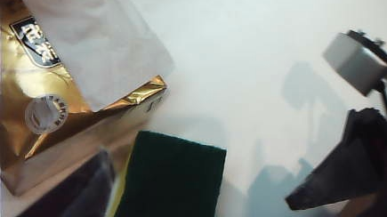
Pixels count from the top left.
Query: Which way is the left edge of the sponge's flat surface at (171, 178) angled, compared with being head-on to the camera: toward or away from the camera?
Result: toward
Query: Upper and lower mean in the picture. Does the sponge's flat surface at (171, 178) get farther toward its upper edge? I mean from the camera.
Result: yep
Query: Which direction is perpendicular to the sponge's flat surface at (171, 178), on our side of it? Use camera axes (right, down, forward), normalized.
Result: (0.27, -0.35, -0.90)
